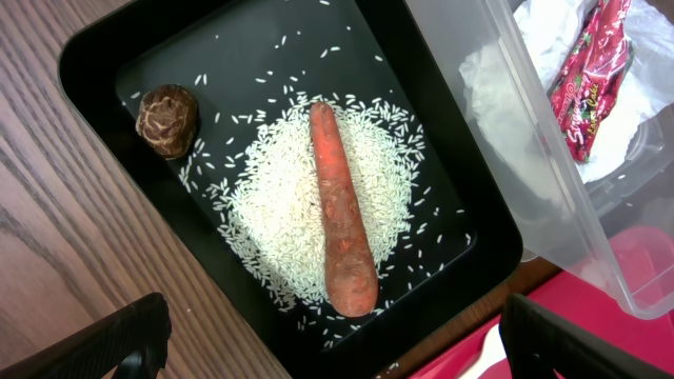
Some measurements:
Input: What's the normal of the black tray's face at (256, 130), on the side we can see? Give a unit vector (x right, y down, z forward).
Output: [0.20, 0.15, -0.97]
